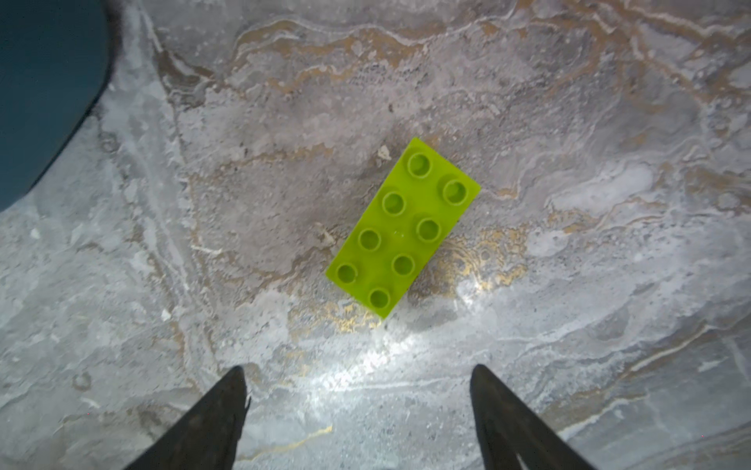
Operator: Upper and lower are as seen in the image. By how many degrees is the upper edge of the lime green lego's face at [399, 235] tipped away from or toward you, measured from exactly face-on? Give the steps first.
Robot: Normal (right, down, forward): x=-0.06, y=0.17, z=-0.98
Result: toward by 10°
